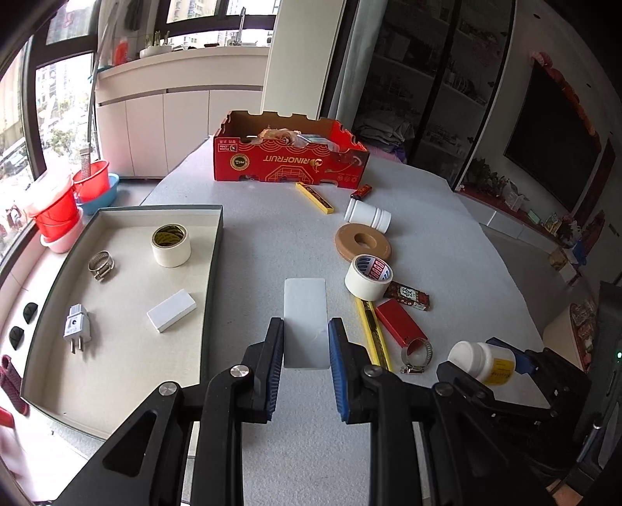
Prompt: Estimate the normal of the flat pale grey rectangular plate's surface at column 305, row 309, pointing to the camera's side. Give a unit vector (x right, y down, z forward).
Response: (0.03, -0.57, -0.82)

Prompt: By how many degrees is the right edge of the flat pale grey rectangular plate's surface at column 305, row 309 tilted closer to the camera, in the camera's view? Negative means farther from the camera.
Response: -1

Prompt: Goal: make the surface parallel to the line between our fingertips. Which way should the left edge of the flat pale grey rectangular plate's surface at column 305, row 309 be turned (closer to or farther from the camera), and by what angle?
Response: 0 deg

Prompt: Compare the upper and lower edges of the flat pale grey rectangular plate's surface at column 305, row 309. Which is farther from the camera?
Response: upper

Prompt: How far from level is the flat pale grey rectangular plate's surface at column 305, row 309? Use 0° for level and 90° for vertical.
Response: 15 deg

